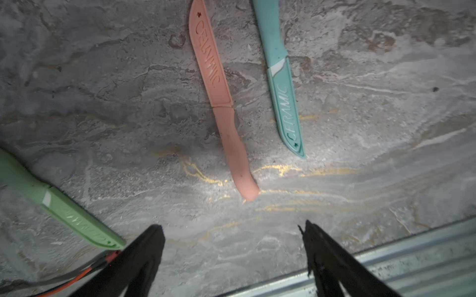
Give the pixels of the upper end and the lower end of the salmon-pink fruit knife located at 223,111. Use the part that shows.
191,0 and 250,201
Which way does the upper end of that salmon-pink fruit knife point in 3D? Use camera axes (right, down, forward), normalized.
[-0.28, -0.92, -0.28]
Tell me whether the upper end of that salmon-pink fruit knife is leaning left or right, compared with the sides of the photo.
Left
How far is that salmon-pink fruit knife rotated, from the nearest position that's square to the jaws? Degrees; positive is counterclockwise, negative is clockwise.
17
